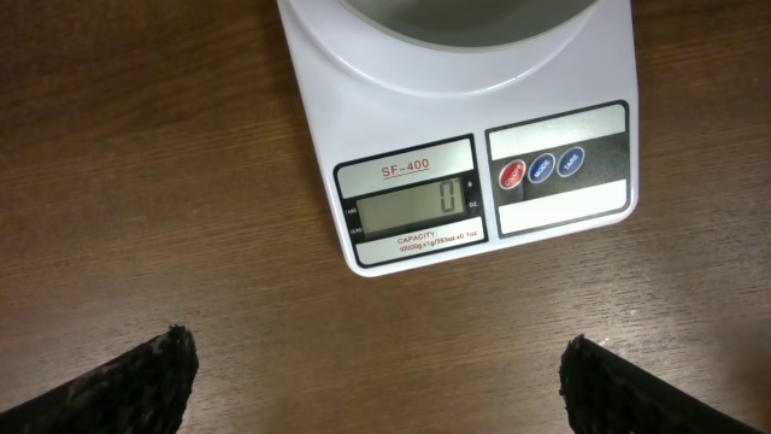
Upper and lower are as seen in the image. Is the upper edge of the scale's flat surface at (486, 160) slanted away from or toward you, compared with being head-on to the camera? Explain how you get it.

Normal (right, down, forward): [0.03, 0.32, -0.95]
Result: toward

